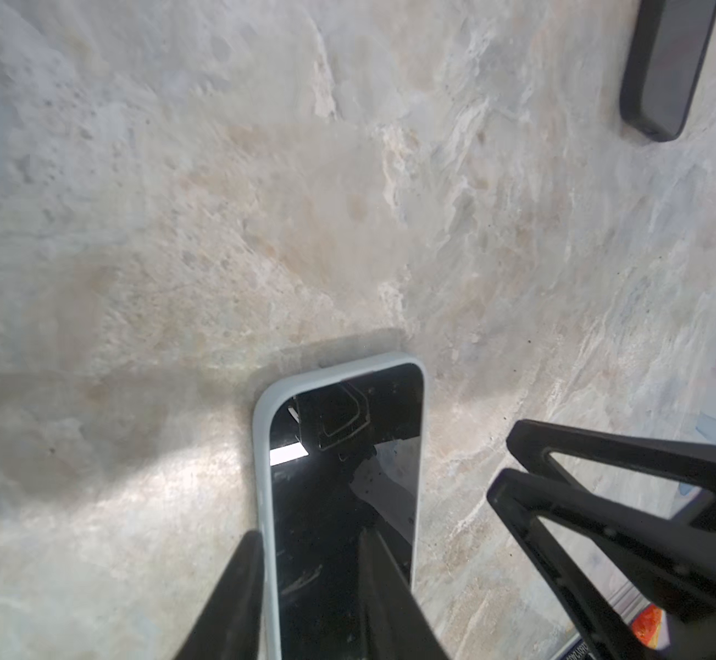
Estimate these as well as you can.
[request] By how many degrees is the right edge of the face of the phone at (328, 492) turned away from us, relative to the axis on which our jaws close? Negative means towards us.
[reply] 29
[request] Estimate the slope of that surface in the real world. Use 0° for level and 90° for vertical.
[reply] 1°
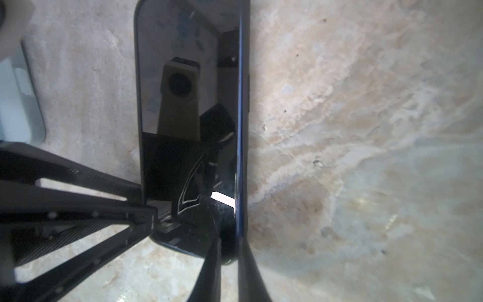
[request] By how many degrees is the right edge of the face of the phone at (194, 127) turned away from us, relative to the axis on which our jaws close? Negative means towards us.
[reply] -17
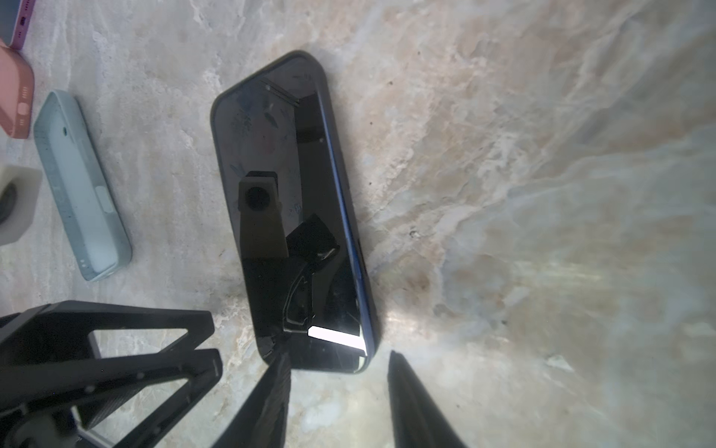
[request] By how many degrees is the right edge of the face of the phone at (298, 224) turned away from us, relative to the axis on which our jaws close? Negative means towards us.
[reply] -22
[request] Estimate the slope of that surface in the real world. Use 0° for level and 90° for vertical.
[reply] 1°
